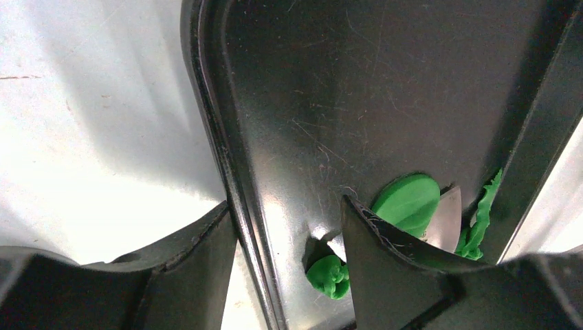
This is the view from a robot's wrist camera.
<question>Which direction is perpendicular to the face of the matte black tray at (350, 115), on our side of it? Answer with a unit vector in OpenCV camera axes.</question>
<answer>[0.41, 0.51, -0.75]</answer>
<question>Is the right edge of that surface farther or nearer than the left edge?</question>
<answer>farther</answer>
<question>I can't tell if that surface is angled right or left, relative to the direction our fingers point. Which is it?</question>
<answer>right</answer>
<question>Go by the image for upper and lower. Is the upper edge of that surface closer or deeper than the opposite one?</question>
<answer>closer</answer>
